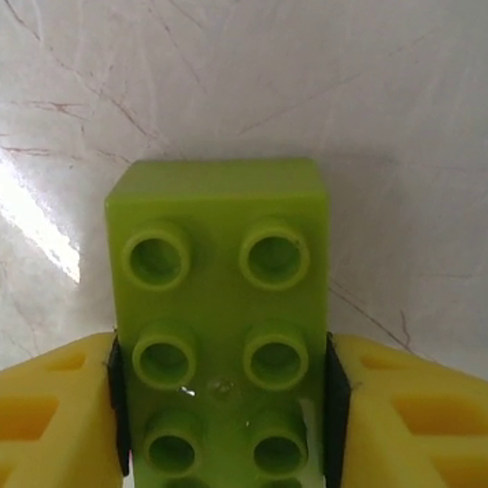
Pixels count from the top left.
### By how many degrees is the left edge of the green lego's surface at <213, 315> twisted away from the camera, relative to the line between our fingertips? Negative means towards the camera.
2

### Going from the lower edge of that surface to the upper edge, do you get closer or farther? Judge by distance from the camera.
closer

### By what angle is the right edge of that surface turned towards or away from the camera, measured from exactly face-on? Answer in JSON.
{"direction": "towards", "degrees": 3}

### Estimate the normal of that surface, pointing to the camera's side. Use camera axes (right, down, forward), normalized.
x=0.01, y=0.39, z=-0.92

